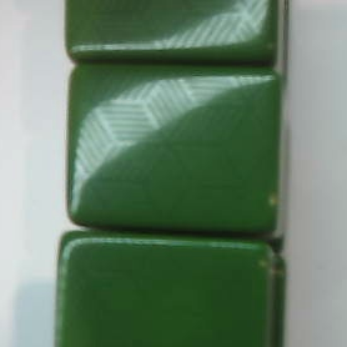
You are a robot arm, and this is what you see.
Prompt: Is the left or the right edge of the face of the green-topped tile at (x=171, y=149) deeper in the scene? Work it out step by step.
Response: Normal (right, down, forward): (-0.23, -0.20, -0.95)
Result: The left edge

